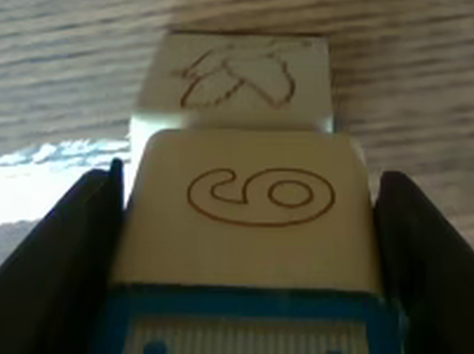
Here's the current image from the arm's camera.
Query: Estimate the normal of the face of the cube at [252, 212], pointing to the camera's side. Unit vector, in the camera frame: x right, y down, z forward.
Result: (0.02, -0.77, -0.64)
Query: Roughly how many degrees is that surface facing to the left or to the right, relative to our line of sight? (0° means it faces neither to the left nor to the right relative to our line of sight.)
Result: Right by 2°.
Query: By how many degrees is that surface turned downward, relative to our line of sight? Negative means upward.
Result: -48
